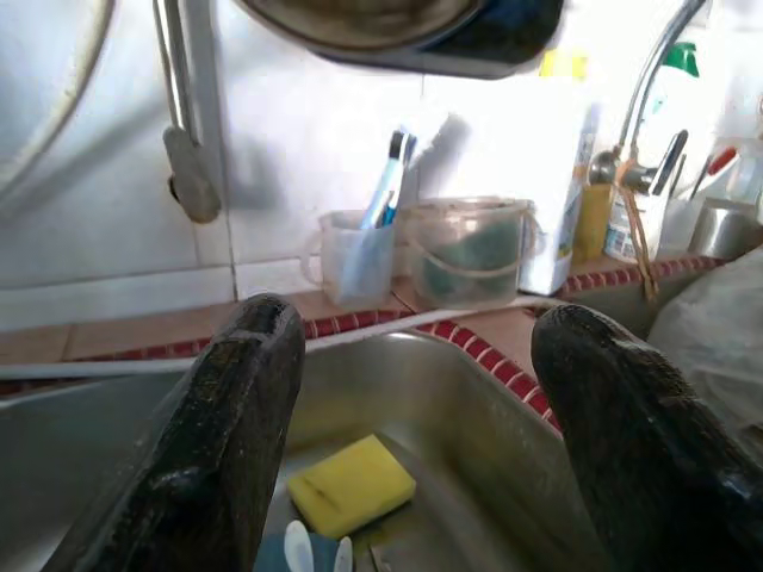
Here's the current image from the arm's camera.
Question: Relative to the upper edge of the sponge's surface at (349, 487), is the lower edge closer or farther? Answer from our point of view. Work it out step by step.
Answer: Normal (right, down, forward): (0.08, -0.81, -0.59)
Result: Closer

